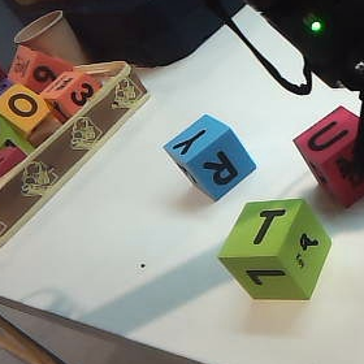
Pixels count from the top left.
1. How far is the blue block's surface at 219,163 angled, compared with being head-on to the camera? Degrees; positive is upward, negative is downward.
-20
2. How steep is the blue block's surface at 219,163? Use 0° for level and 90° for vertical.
90°
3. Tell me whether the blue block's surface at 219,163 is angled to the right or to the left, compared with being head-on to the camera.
right
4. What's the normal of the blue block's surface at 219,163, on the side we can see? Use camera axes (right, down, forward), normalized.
(0.35, 0.33, -0.88)
